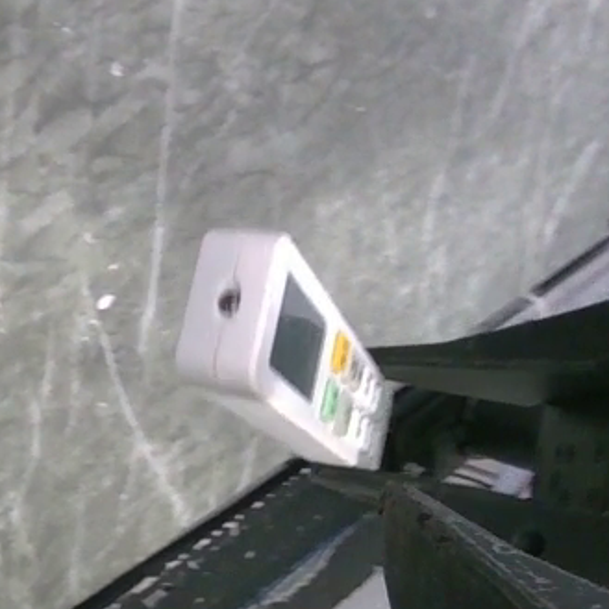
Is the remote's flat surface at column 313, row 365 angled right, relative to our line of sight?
Yes
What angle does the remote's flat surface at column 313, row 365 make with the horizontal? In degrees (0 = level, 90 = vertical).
21°
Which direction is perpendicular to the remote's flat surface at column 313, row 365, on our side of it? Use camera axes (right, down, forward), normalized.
x=0.94, y=0.10, z=-0.33
